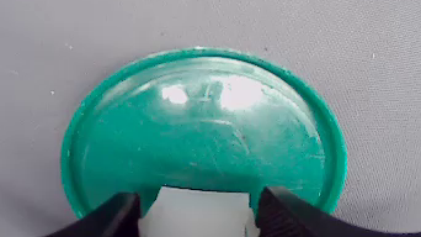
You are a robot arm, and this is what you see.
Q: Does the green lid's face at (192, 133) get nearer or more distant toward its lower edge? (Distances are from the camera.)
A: more distant
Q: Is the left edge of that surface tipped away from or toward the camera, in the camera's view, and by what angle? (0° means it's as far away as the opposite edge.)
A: 4° away
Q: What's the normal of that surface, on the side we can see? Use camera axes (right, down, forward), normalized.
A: (-0.02, 0.24, -0.97)
